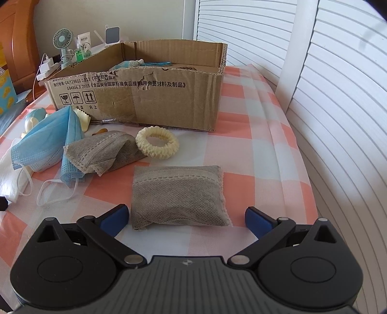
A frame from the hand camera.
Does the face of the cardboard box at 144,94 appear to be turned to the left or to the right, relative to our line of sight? Left
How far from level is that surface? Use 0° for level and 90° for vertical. 90 degrees
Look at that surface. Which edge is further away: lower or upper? Lower
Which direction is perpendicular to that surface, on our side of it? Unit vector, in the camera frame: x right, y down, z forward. (-0.16, 0.71, -0.68)
